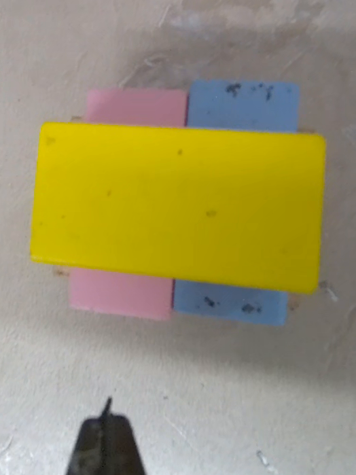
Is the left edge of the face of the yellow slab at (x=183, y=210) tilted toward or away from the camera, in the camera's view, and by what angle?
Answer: Away from the camera by 1 degree.
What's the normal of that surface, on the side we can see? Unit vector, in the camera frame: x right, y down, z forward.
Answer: [-0.03, 0.01, -1.00]
